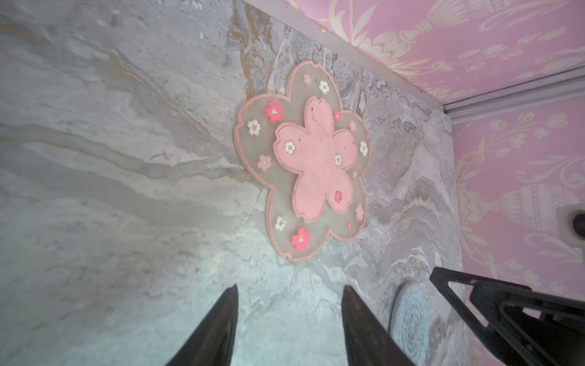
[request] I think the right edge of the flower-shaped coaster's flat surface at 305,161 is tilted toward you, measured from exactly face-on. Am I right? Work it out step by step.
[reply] Normal (right, down, forward): x=0.62, y=-0.06, z=-0.78
Result: Nope
